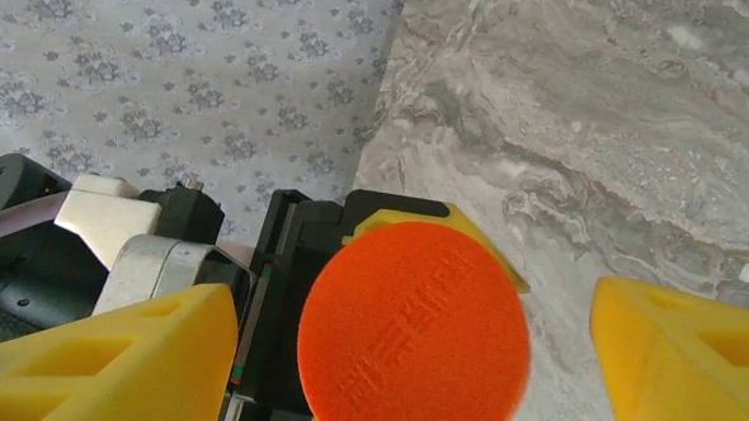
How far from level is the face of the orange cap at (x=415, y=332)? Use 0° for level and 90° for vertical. 52°
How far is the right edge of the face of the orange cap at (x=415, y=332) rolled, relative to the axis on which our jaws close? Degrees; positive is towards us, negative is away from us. 0
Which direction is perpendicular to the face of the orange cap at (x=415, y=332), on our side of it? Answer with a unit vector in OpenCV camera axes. [-0.07, -0.30, -0.95]
